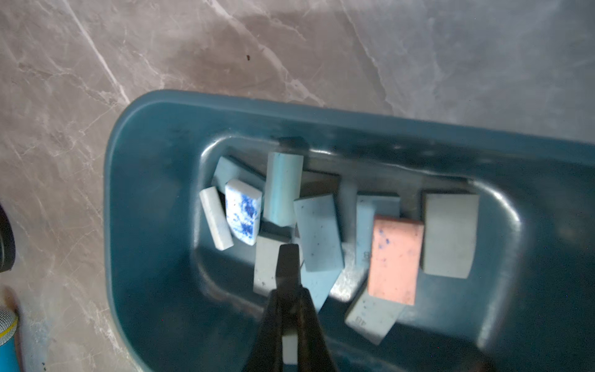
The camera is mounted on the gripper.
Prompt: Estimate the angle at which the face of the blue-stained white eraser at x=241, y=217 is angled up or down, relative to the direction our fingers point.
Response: down by 7°

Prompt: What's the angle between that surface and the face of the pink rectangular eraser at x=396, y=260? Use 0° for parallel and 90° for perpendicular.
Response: 24°

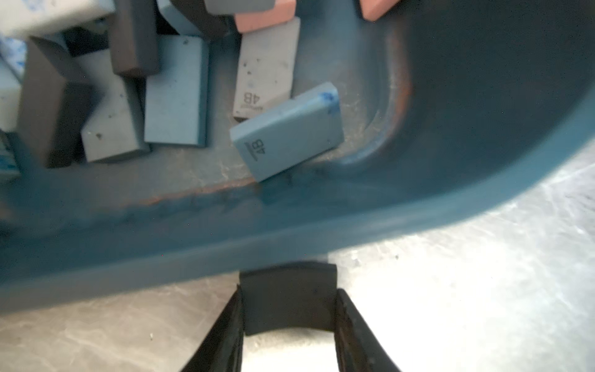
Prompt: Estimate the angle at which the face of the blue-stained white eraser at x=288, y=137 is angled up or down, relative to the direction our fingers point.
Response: down by 14°

